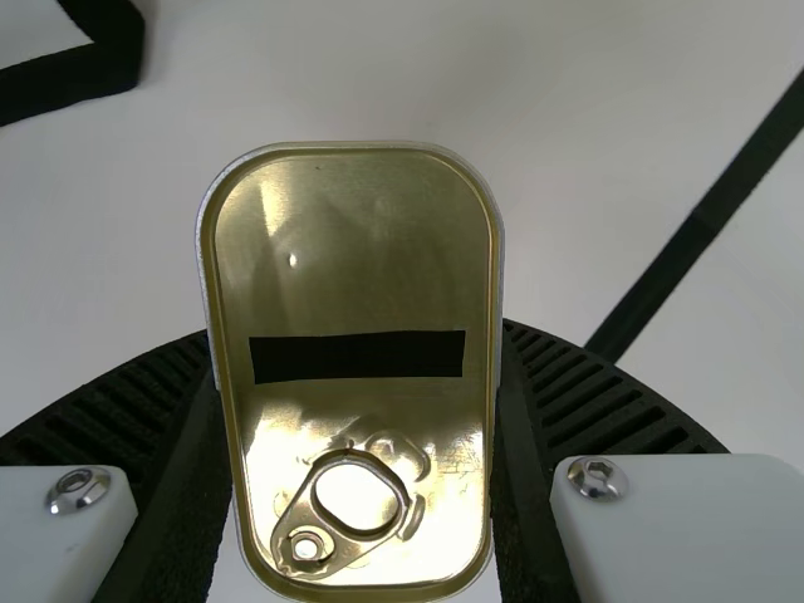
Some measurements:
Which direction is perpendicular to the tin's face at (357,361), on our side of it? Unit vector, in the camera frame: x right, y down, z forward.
x=0.02, y=0.16, z=-0.99

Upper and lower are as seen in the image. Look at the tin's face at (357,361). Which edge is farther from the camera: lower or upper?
The lower edge.

